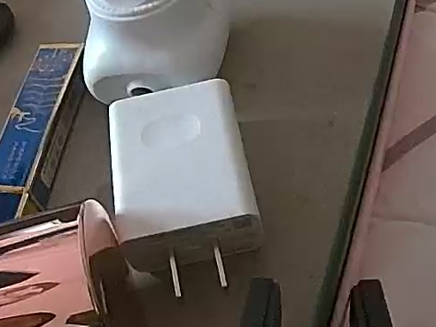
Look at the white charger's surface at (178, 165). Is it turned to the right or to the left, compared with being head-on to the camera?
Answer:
Left.
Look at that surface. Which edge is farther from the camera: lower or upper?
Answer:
Upper.
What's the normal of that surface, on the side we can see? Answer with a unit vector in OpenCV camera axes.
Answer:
(-0.14, -0.53, -0.84)
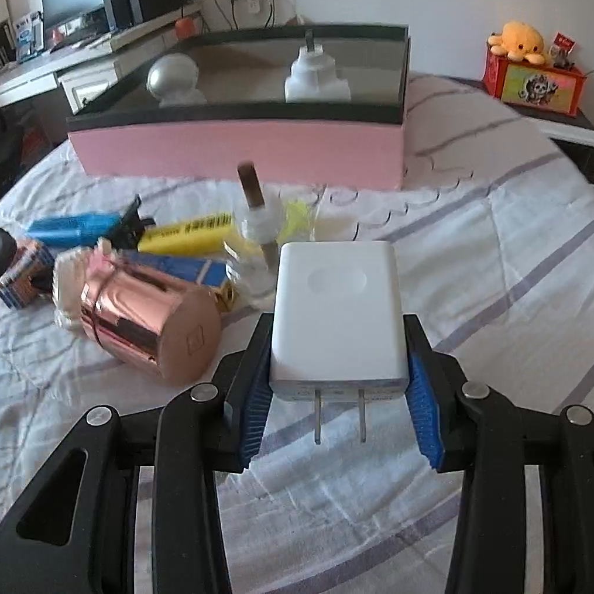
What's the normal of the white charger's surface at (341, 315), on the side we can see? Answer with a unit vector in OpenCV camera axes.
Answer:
(-0.12, -0.51, -0.85)
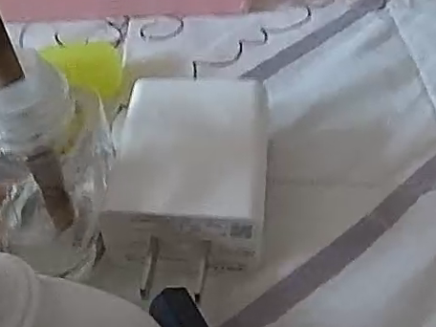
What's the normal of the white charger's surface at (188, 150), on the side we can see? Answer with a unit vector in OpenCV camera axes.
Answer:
(-0.01, -0.70, -0.71)
